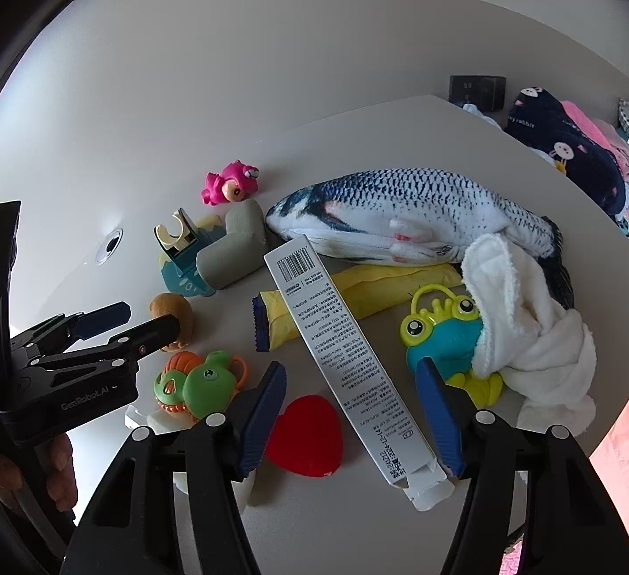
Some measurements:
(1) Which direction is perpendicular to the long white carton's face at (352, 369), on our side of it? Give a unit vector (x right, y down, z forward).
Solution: x=-0.15, y=-0.33, z=-0.93
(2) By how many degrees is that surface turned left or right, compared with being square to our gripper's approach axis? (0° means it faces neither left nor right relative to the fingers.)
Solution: Left by 2 deg.
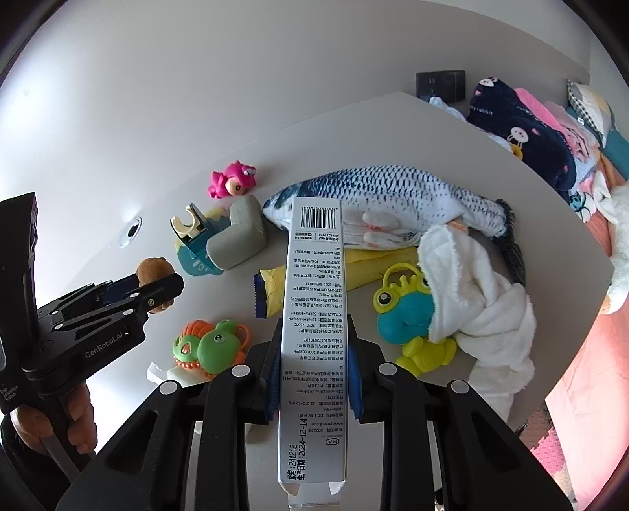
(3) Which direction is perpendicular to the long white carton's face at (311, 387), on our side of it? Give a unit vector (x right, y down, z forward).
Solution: x=0.06, y=-0.49, z=-0.87
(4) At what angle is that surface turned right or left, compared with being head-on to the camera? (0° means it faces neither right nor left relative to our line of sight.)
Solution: Right by 3 deg.
